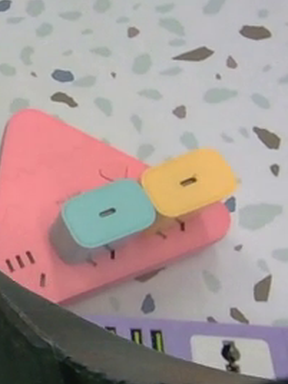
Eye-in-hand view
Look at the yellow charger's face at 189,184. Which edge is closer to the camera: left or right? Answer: the left edge
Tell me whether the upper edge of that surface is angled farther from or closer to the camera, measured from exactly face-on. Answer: farther from the camera
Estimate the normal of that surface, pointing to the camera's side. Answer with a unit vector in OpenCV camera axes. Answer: (0.29, -0.36, -0.89)
